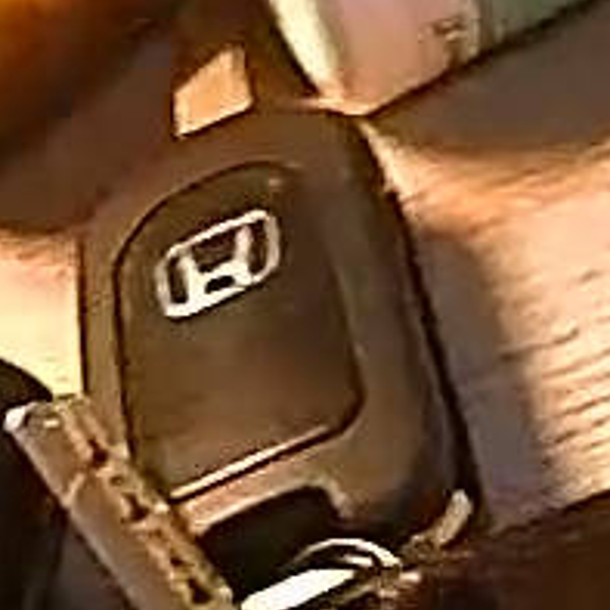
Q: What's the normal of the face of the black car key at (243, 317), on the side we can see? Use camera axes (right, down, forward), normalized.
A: [-0.39, -0.69, -0.61]
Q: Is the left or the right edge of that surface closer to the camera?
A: Right
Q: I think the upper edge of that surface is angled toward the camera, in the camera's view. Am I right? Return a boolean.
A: False
